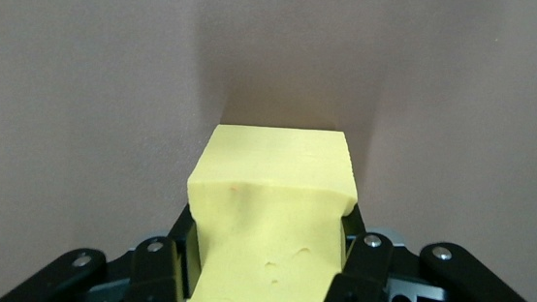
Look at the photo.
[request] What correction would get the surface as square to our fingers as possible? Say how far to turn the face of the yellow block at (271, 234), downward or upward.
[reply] turn it downward by 2 degrees
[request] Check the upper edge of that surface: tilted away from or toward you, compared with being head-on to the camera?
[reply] toward me
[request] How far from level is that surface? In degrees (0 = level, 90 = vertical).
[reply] 6 degrees
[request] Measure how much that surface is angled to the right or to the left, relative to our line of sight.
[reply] to the left by 3 degrees
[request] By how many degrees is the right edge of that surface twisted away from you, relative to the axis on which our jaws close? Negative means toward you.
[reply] 1
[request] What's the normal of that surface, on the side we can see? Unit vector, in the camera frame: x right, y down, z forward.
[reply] x=-0.06, y=0.29, z=-0.96
